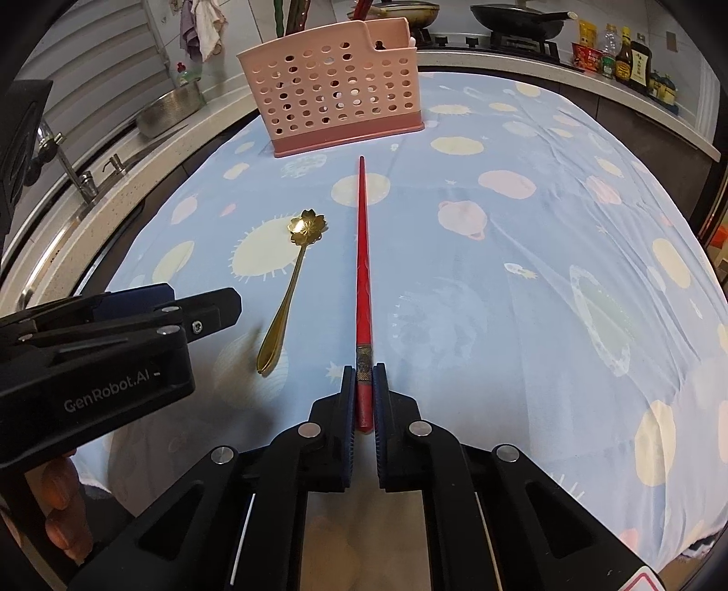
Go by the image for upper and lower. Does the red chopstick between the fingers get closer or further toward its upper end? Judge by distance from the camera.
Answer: further
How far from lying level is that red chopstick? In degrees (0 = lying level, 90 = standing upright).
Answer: 2°
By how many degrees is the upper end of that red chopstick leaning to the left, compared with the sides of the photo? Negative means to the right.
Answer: 1
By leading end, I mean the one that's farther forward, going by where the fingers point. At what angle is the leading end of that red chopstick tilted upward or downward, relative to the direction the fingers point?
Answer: 39° up
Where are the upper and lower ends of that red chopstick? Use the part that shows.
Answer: x=361, y=156 and x=365, y=433
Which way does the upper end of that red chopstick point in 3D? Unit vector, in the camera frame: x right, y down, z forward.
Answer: x=-0.01, y=-0.79, z=0.61
